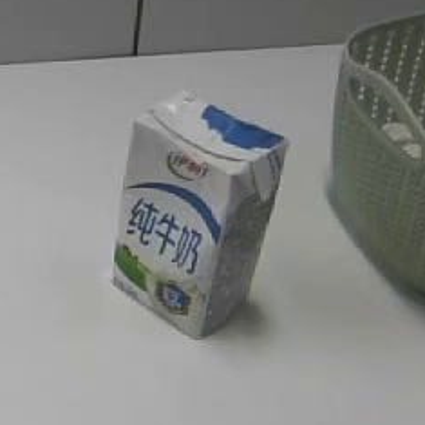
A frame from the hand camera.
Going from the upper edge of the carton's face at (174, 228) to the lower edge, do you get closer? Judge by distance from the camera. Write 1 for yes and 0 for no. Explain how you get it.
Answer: Normal (right, down, forward): [-0.62, 0.37, -0.69]
Result: 0
